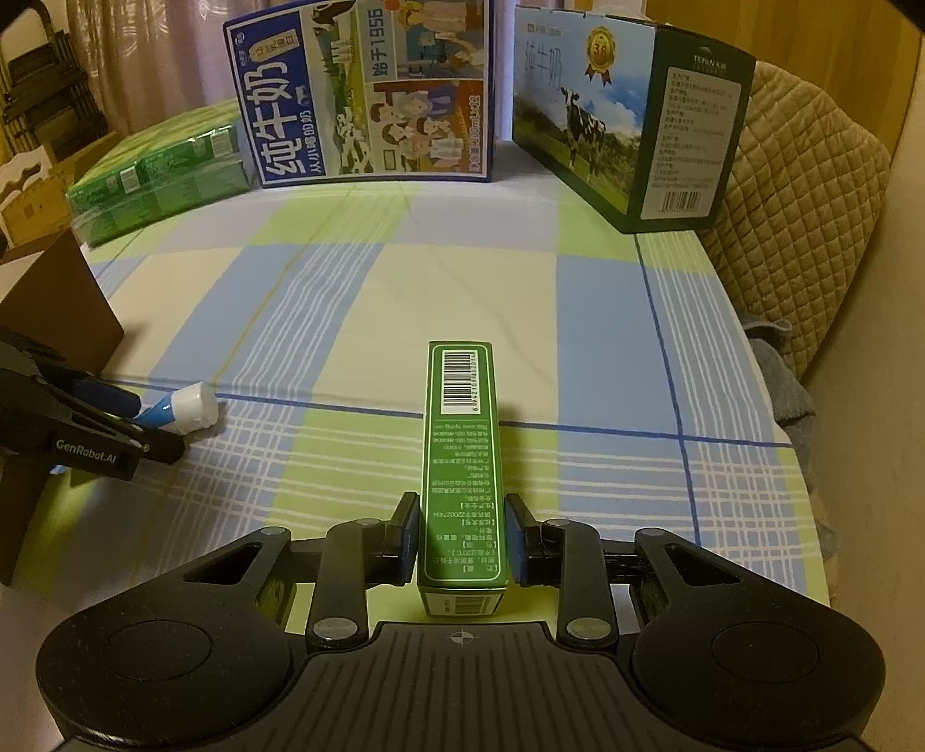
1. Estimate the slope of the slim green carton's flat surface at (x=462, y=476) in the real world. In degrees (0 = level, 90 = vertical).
1 degree
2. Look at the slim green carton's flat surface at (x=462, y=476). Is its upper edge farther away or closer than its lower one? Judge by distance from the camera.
Farther away
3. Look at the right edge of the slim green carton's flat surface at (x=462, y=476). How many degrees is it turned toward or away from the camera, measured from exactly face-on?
0 degrees
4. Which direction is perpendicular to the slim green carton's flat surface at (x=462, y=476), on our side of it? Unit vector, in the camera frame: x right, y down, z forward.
(0.00, -0.65, -0.76)
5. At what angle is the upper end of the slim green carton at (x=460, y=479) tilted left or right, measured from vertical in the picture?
0 degrees
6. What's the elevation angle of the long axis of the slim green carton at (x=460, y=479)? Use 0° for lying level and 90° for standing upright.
0 degrees
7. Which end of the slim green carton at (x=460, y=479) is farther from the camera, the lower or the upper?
Upper
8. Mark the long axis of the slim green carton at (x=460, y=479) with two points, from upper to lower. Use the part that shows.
(x=460, y=342) and (x=460, y=616)
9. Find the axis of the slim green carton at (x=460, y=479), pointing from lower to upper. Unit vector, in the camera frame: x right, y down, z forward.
(0.00, -0.76, 0.65)
